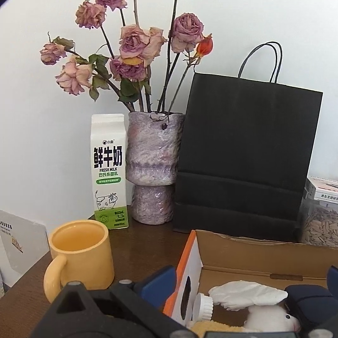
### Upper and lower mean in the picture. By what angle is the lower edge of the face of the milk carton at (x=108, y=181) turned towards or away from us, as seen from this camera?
15 degrees away from us.

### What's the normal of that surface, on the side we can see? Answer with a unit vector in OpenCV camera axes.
[0.33, 0.22, -0.92]

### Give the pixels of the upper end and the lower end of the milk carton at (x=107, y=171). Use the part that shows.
(x=109, y=113) and (x=111, y=229)

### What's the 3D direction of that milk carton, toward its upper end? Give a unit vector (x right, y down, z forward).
[0.04, -0.98, -0.19]

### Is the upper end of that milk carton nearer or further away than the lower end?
Nearer.

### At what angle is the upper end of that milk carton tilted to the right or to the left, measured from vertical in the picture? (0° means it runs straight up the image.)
1 degree to the left.

